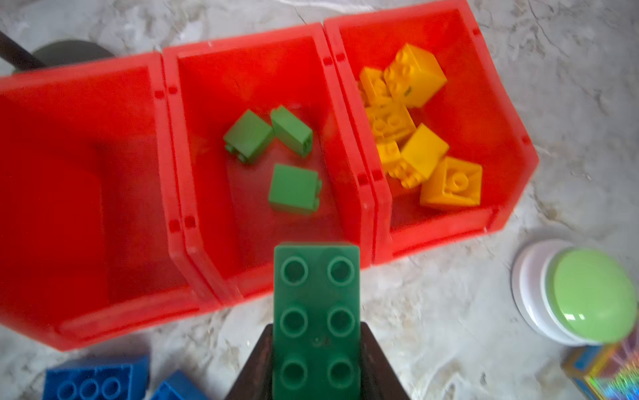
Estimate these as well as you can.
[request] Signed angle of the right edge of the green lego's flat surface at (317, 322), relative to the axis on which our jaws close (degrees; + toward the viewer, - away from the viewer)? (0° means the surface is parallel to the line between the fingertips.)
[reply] 0
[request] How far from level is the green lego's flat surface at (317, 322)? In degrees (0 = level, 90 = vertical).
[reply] 4°
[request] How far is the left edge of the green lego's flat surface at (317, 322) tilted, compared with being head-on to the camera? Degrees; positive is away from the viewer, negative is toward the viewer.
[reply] -2
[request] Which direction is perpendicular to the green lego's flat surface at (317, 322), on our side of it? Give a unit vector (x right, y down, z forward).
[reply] x=0.04, y=-0.17, z=-0.98
